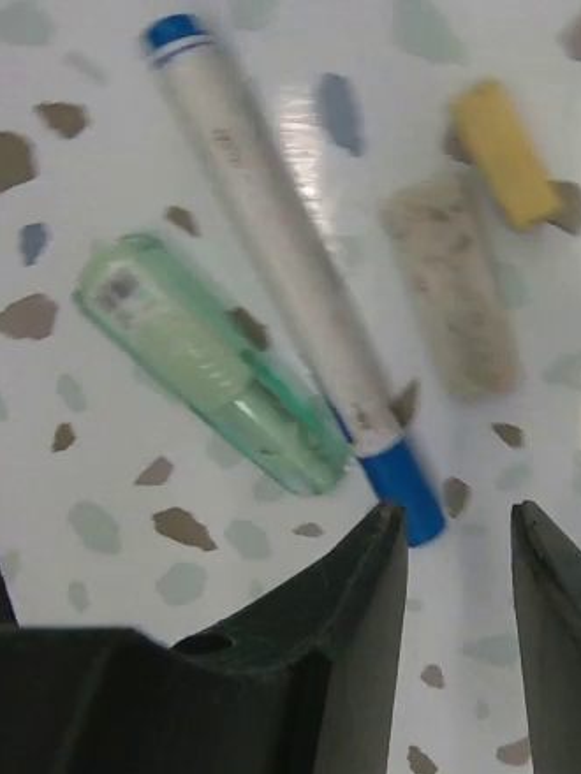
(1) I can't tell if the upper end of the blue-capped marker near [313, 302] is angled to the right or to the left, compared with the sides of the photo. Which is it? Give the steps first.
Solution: Ends: upper [173, 13]; lower [430, 541]
Result: Left.
